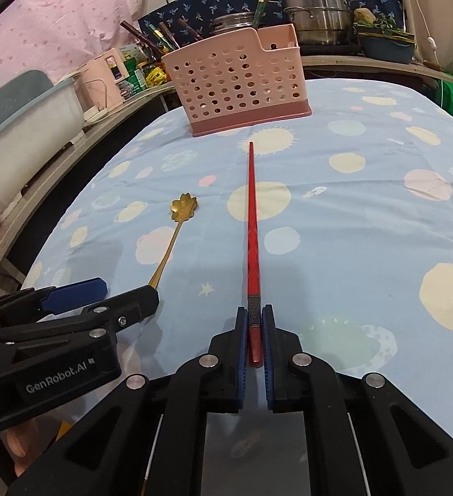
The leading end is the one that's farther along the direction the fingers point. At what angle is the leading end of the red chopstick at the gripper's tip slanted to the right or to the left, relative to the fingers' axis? To the left by 2°.
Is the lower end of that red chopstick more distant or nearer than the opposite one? Nearer.
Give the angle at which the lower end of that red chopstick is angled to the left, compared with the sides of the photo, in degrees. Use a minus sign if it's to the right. -1
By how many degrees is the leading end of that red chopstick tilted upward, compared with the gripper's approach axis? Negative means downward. 36
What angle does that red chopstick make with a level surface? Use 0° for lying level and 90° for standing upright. 1°.
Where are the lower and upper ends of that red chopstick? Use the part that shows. <255, 367> and <250, 141>
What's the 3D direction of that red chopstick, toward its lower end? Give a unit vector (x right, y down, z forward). [-0.06, 0.75, -0.65]
